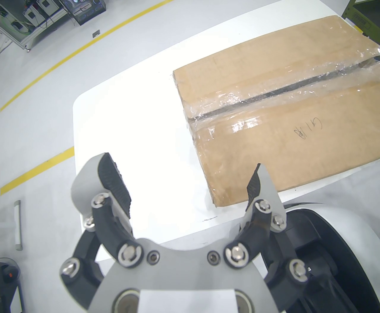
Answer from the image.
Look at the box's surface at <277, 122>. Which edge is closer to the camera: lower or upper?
lower
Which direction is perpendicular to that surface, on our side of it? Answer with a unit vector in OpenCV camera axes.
[-0.18, -0.19, -0.97]
